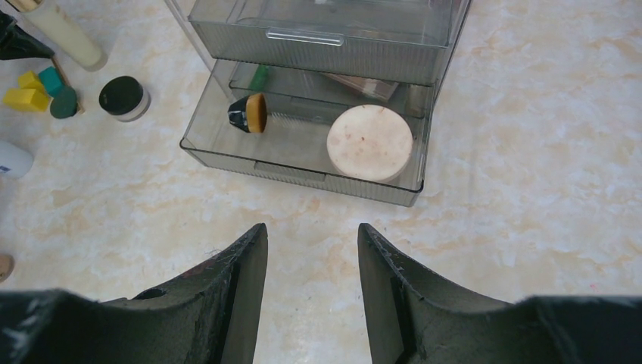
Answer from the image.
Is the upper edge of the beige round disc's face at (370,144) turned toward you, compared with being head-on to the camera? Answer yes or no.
no

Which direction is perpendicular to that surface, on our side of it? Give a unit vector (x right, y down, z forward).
[-0.14, -0.33, -0.94]

